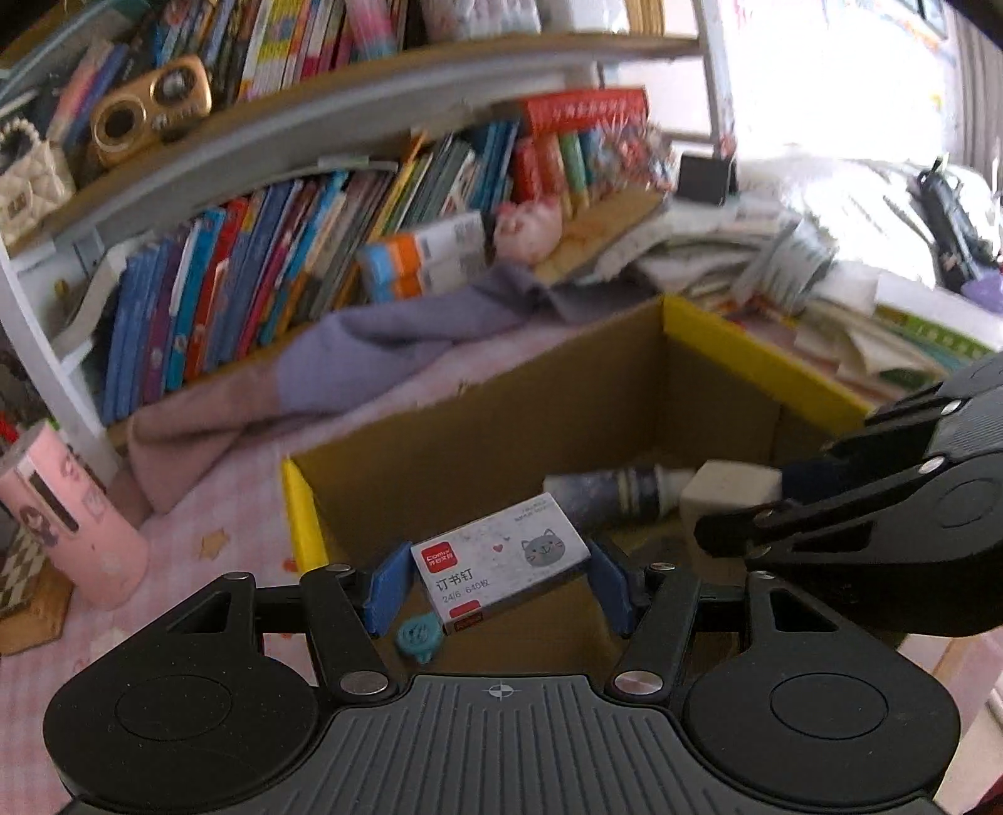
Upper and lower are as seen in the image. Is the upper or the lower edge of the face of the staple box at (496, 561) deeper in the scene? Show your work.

Normal (right, down, forward): [-0.03, -0.71, -0.70]
Result: upper

